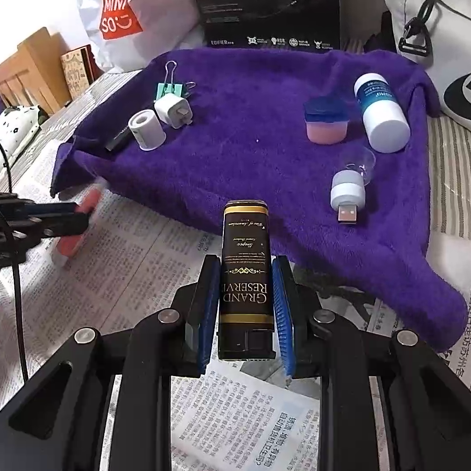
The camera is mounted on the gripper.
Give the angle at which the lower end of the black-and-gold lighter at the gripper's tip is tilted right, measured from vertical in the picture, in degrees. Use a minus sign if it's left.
0
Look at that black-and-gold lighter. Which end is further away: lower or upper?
Upper.
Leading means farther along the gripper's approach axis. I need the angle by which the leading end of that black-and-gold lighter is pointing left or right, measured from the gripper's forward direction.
0°.
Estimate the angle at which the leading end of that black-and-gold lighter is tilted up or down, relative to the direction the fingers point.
Up by 36°.
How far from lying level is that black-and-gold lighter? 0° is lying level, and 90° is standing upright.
3°.
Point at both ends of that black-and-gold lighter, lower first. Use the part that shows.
(244, 360) and (245, 200)
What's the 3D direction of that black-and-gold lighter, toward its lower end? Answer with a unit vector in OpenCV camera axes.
(-0.02, 0.86, -0.51)
